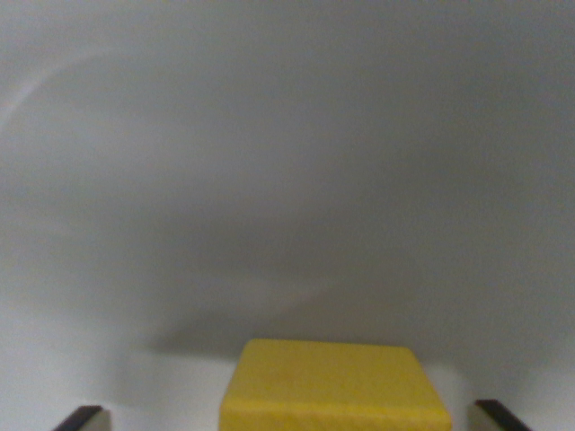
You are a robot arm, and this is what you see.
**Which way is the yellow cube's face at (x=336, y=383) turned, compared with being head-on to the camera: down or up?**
up

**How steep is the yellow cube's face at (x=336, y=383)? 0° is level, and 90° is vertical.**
90°

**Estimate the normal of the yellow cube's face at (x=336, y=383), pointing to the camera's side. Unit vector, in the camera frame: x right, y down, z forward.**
[0.02, -1.00, -0.06]

